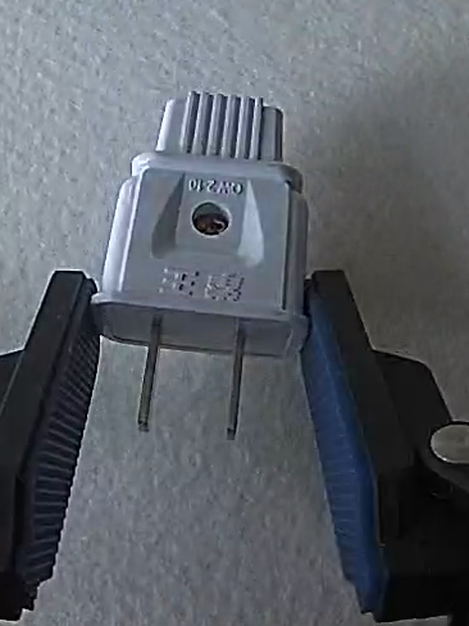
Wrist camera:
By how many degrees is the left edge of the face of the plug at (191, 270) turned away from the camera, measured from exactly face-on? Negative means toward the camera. -2
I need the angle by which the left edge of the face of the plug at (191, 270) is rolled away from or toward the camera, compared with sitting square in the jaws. toward by 3 degrees
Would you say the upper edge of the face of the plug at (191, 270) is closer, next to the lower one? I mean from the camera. no
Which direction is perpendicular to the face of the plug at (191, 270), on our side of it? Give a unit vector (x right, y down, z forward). [0.09, -0.31, -0.95]
